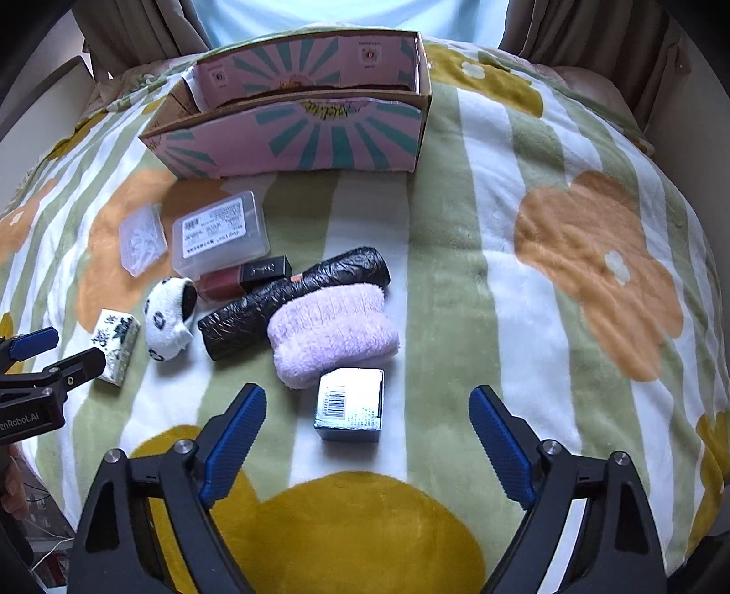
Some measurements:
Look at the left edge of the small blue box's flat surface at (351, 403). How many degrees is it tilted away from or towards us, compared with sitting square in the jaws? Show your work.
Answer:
Normal (right, down, forward): (0.01, -0.58, -0.82)
Line between the fingertips: (1.00, 0.00, 0.00)
Result: 0 deg
